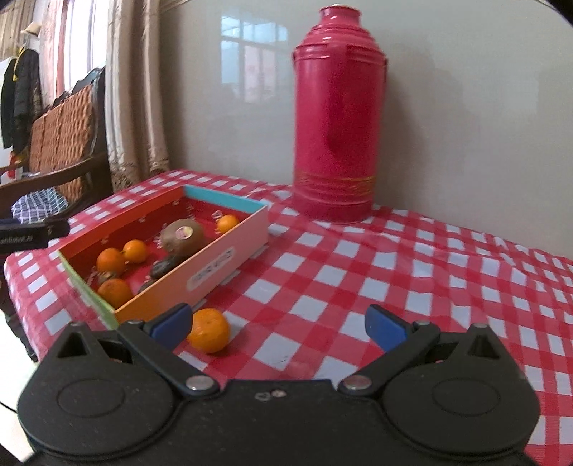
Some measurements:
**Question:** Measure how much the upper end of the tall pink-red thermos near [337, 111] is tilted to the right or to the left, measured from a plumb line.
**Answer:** 2 degrees to the left

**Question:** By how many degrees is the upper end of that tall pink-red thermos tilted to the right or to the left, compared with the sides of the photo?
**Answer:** 2 degrees to the right

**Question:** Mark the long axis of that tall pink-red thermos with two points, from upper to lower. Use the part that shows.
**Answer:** [337, 4] and [331, 221]

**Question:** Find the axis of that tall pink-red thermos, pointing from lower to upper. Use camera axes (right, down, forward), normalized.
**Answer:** [0.00, -0.87, -0.49]

